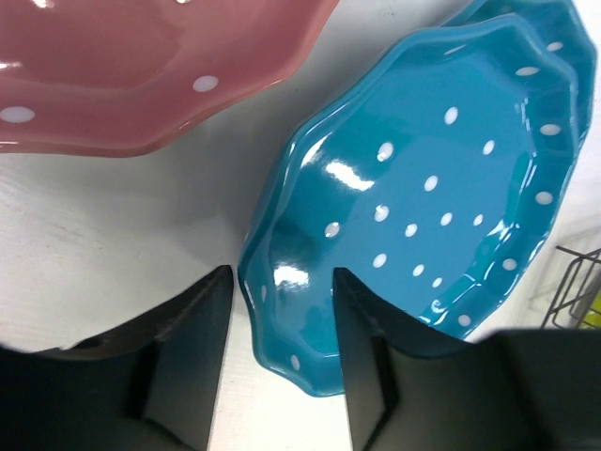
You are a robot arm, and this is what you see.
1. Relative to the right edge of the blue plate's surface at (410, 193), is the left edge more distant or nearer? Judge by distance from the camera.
Nearer.
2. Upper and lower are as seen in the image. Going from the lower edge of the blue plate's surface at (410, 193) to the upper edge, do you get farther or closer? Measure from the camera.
Closer.
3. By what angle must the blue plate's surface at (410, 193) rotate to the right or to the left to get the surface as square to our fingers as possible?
Turn it 27° left.
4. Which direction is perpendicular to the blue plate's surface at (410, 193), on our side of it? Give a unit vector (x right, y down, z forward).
x=0.44, y=0.44, z=-0.78
